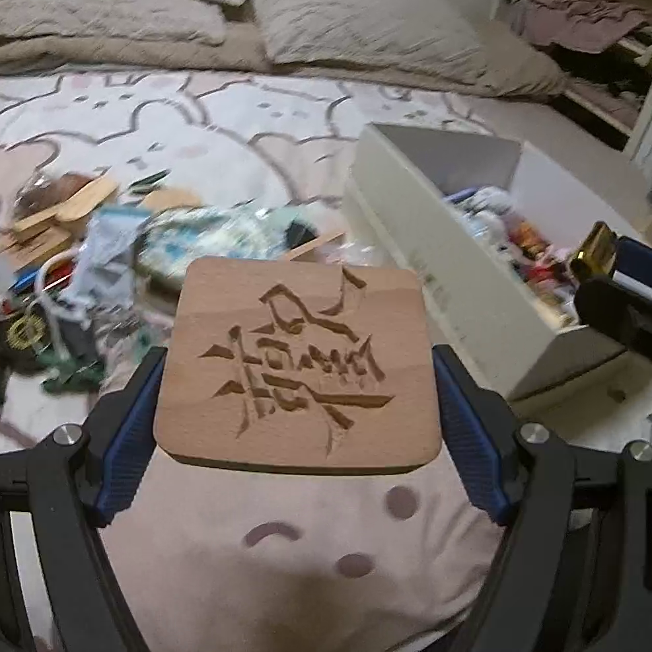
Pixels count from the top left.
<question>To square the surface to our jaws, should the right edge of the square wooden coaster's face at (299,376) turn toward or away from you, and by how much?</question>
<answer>turn it toward me by 3°</answer>
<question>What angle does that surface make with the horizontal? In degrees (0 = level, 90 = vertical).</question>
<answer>11°</answer>
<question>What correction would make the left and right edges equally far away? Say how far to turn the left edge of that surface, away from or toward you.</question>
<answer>turn it away from me by 5°</answer>
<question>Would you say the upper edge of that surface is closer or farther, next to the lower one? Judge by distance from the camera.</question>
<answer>farther</answer>
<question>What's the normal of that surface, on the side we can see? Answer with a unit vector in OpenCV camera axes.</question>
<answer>(0.13, -0.49, -0.86)</answer>
